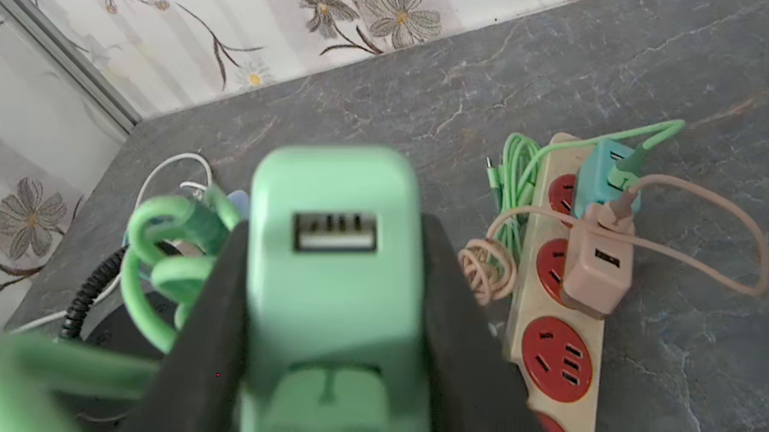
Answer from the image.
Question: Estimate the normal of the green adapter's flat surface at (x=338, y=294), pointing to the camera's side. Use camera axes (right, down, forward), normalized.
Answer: (0.06, 0.11, -0.99)

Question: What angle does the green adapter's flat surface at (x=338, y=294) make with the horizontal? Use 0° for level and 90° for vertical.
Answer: 52 deg

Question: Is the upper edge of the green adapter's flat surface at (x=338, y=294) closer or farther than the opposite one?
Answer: closer

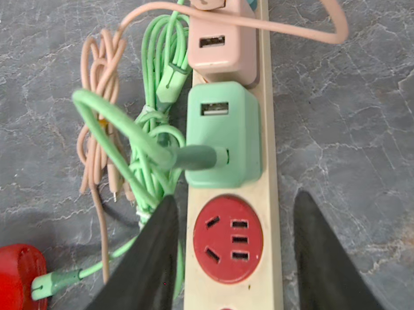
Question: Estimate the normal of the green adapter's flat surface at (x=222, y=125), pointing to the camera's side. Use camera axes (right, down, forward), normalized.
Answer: (-0.29, 0.03, -0.96)

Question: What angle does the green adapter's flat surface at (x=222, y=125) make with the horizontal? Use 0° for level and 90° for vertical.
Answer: 4 deg

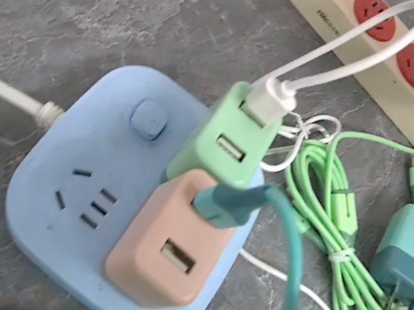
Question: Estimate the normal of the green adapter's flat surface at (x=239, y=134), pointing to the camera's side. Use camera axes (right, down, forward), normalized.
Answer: (0.35, -0.34, -0.87)

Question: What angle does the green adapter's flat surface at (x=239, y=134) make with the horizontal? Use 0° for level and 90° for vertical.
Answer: 2 deg

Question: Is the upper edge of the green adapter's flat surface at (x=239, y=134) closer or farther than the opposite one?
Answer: farther

